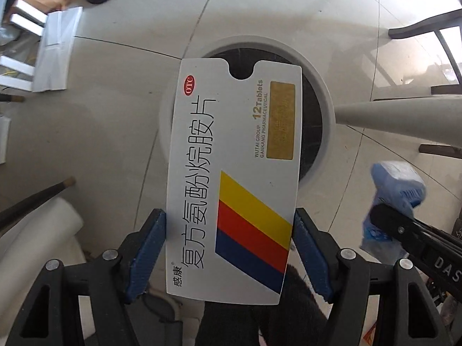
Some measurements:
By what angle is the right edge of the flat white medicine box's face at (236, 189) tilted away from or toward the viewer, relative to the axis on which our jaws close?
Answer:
5° toward the viewer
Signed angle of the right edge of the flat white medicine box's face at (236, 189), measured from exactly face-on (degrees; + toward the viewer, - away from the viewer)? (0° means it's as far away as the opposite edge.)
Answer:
2
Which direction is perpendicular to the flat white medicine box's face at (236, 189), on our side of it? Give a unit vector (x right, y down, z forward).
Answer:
[-0.07, 0.04, -1.00]
